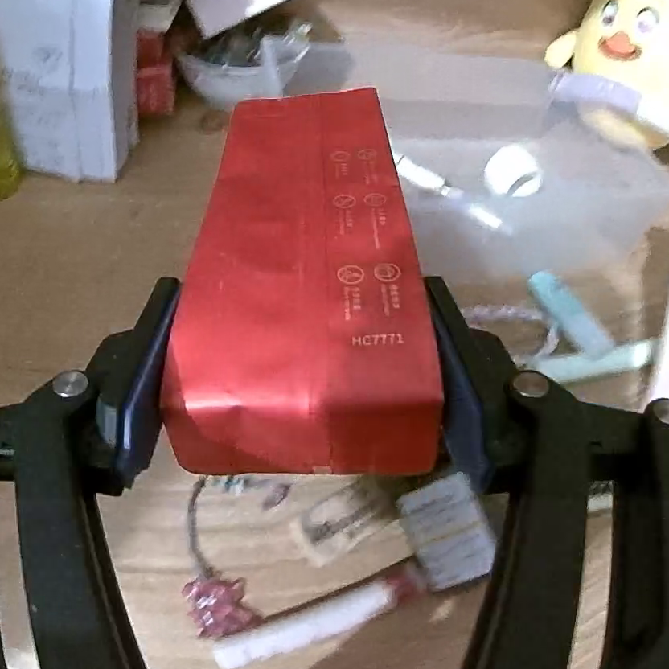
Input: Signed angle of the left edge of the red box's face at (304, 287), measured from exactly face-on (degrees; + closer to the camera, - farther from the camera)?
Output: -5
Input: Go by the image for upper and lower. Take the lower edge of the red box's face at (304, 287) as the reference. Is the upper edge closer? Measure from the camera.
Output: no
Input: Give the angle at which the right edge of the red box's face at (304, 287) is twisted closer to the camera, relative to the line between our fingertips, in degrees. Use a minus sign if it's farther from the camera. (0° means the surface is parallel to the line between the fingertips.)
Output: 5
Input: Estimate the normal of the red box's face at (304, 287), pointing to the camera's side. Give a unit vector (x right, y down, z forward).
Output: x=-0.02, y=-0.60, z=-0.80
